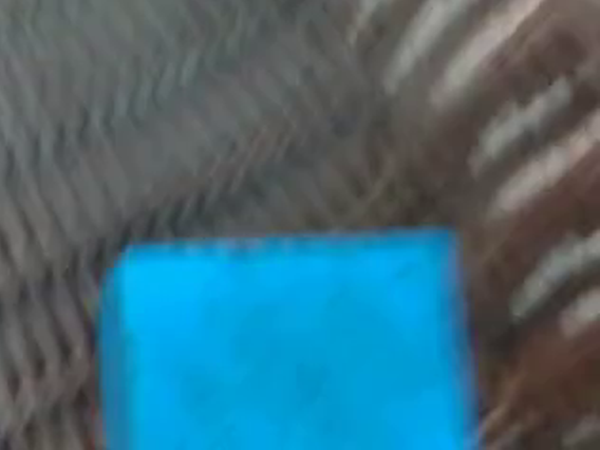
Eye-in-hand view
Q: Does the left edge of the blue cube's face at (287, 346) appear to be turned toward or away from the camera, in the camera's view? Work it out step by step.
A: Normal (right, down, forward): (0.25, -0.07, -0.97)
Result: Toward the camera.
